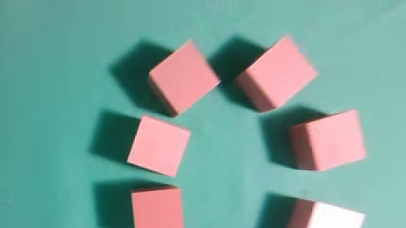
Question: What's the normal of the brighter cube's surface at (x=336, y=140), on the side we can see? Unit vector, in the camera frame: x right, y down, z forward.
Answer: [0.15, -0.11, -0.98]

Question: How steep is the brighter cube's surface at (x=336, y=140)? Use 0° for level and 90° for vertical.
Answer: 3 degrees

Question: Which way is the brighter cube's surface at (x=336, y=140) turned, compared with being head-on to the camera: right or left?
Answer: right

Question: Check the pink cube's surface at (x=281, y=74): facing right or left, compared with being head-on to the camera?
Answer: right

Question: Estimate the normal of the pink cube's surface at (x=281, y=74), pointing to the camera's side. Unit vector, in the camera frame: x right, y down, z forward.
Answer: [0.17, -0.09, -0.98]

